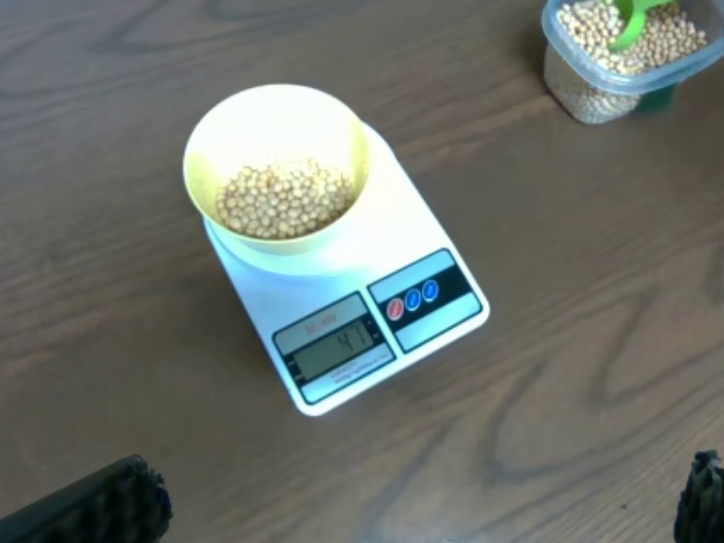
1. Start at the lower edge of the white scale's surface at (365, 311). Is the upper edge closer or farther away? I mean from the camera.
farther away
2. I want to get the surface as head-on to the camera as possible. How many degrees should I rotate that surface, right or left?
turn it 2° left
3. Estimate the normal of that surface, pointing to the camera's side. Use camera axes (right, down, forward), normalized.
[0.03, -0.35, -0.93]
